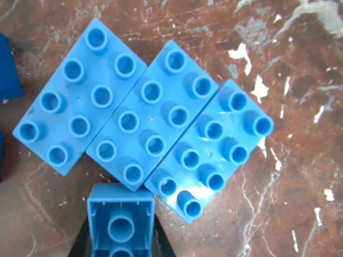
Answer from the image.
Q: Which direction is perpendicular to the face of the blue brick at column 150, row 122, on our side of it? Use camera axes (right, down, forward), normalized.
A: (0.34, 0.06, -0.94)
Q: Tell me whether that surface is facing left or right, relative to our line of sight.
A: Right.
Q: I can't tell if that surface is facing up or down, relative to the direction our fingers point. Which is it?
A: Up.
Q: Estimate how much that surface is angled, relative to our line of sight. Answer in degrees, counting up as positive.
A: -1
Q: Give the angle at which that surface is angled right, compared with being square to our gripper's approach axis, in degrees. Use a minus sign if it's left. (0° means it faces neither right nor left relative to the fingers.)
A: 1
